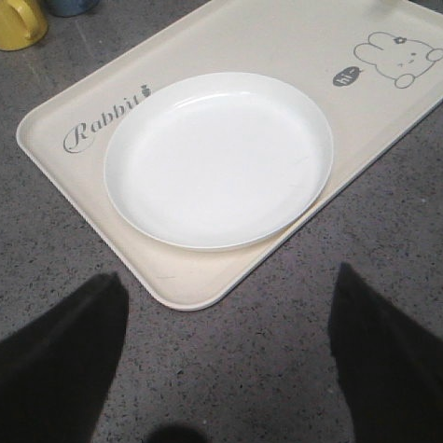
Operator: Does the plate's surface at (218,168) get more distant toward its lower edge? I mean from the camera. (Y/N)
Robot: N
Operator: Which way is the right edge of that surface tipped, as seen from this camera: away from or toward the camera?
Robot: Toward the camera
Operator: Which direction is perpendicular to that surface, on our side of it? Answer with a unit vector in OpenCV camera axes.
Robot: [-0.14, -0.53, -0.84]
